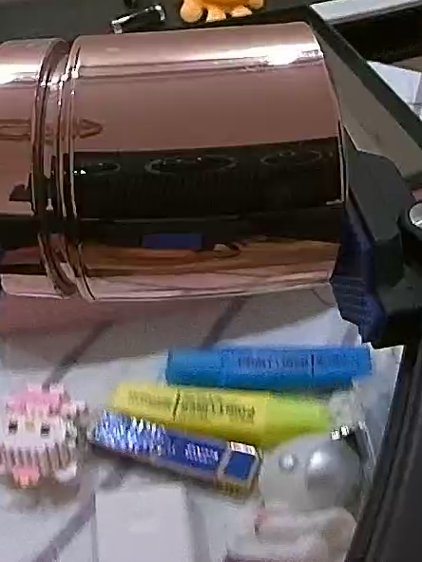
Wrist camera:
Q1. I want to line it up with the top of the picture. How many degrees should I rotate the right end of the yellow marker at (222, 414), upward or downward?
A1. turn it up by 8 degrees

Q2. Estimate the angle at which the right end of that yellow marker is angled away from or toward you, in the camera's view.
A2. toward by 7 degrees

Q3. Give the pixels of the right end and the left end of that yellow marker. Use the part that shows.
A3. (332, 423) and (112, 394)

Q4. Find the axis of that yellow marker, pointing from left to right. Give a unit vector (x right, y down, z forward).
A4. x=0.98, y=0.13, z=-0.17

